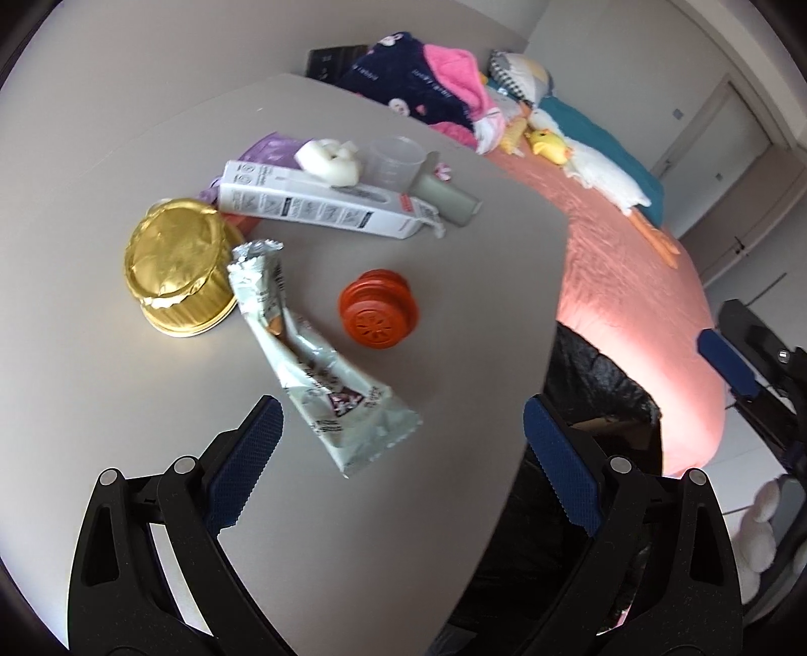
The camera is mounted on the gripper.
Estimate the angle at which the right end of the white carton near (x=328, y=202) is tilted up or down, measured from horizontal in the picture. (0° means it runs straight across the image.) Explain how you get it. Ends: right (x=437, y=227); left (x=219, y=187)
Result: down by 10°
